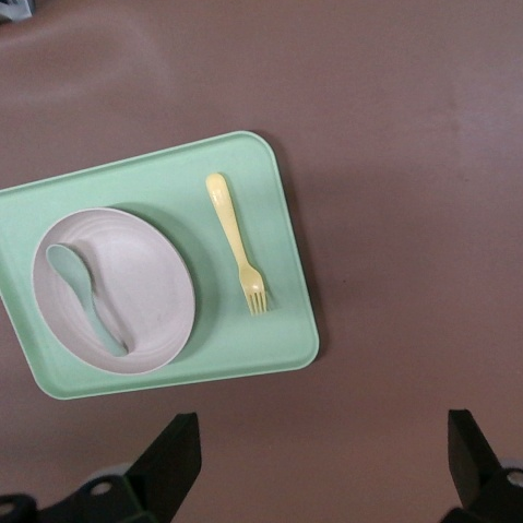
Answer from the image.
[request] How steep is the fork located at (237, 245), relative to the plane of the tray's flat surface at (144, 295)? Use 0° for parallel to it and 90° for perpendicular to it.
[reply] 2°
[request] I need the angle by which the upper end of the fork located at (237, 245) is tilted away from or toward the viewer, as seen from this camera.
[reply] 6° toward
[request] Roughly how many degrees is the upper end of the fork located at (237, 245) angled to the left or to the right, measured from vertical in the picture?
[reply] 20° left
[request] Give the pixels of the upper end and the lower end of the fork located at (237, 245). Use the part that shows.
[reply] (211, 174) and (261, 313)
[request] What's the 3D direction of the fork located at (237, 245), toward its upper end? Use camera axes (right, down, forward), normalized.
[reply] (-0.32, -0.93, -0.16)
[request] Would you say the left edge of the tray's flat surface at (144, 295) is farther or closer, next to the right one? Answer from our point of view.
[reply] farther
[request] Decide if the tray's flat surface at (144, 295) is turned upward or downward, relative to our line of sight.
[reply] down
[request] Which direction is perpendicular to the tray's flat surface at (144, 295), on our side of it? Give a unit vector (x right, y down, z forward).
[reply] (-0.33, 0.24, -0.91)
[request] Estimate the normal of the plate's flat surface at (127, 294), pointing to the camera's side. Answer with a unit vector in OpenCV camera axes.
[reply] (-0.30, 0.23, -0.92)
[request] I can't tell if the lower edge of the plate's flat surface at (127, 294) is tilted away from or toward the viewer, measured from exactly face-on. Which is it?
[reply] away
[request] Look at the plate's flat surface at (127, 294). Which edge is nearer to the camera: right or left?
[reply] right
